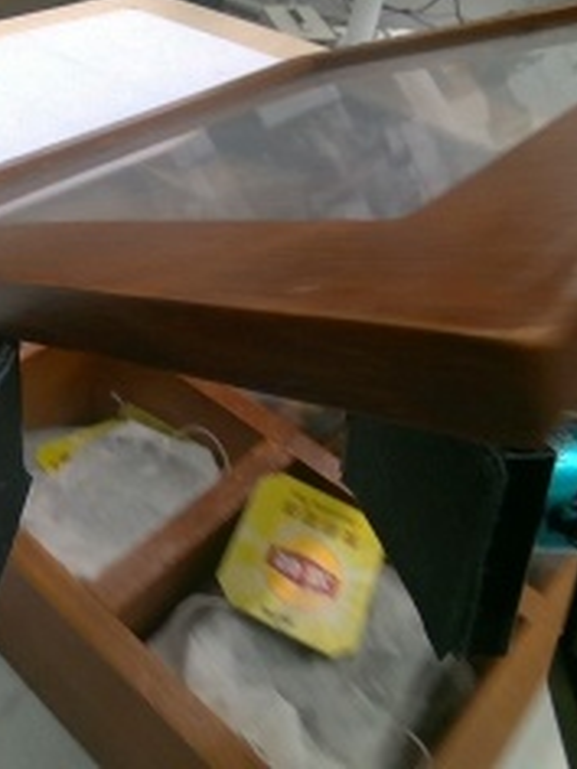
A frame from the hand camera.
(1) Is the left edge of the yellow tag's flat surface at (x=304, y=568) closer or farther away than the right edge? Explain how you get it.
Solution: Normal (right, down, forward): (0.31, -0.63, -0.71)
Result: closer
